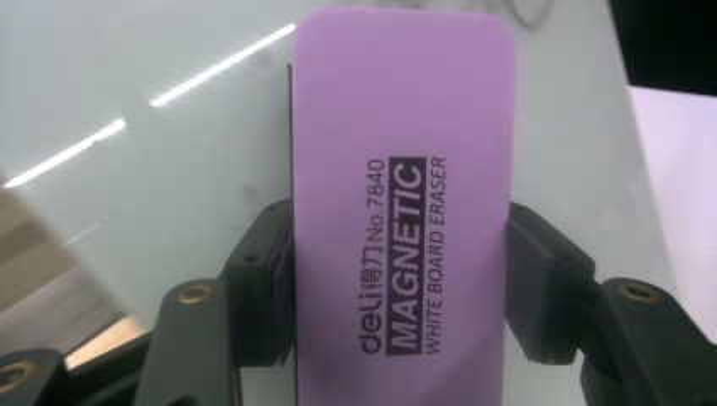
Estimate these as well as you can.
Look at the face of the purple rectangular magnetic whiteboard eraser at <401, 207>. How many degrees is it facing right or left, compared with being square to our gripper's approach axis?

5° right

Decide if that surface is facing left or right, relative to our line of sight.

right

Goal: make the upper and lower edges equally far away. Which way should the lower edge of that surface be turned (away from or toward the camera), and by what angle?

turn it 5° toward the camera

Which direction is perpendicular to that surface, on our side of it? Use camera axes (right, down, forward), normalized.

[0.09, 0.08, -0.99]

